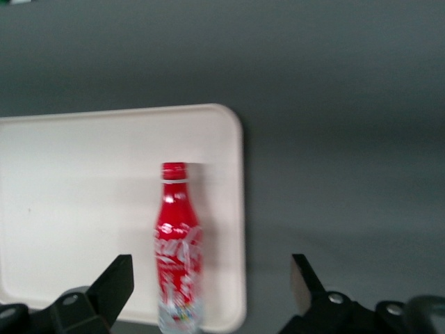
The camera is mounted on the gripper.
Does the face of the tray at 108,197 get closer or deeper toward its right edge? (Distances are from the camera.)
closer
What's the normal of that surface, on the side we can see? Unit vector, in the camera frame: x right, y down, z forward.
[-0.21, 0.02, -0.98]
